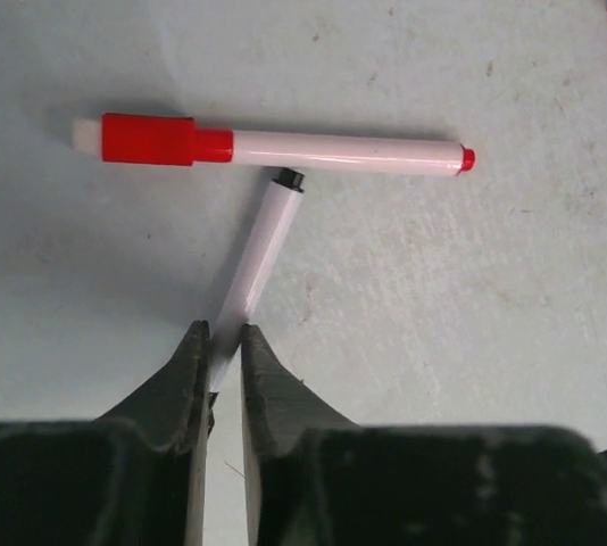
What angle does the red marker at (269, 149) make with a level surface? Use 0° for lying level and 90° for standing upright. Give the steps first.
Ends: right (474, 161); left (73, 138)
Axis, left to right (right, down, forward): [0.94, 0.00, 0.34]
Up: [0.26, 0.31, -0.92]
Result: 4 degrees

